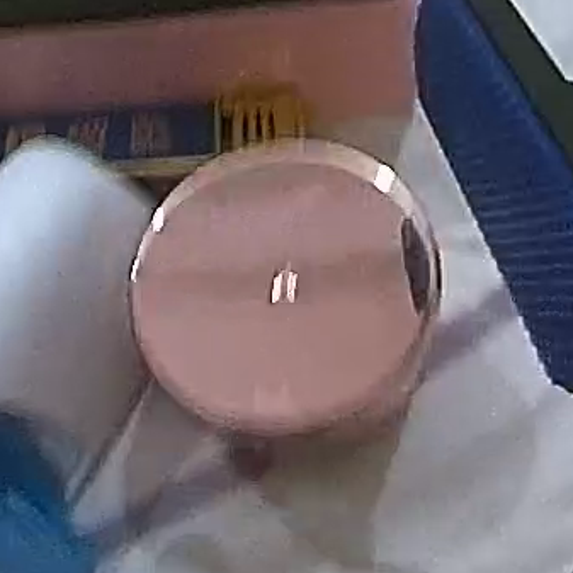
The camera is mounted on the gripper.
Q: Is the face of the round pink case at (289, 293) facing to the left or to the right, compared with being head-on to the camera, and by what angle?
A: 4 degrees to the left
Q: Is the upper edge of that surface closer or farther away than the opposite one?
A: Farther away
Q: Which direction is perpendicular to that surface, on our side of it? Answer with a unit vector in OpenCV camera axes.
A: (-0.06, -0.21, -0.98)
